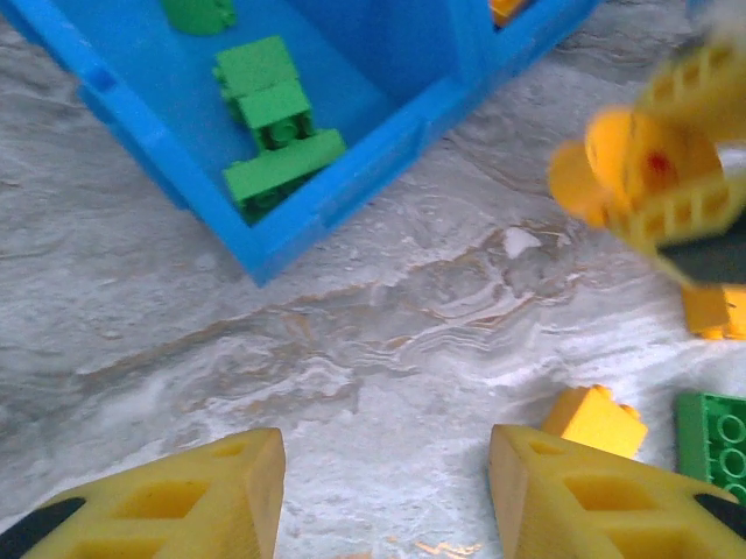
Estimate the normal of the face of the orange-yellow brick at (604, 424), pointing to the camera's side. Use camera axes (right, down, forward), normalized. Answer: x=0.02, y=-0.25, z=-0.97
